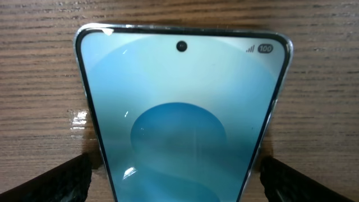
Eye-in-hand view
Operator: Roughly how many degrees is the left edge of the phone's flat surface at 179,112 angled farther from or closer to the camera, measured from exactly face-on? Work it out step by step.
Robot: Normal (right, down, forward): x=-0.01, y=0.48, z=-0.88
Result: 0 degrees
